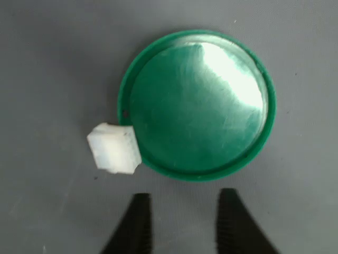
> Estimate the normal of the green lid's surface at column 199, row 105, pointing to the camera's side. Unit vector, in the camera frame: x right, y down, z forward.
(-0.03, 0.34, -0.94)
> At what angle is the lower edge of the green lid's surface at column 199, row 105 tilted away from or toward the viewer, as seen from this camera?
16° away
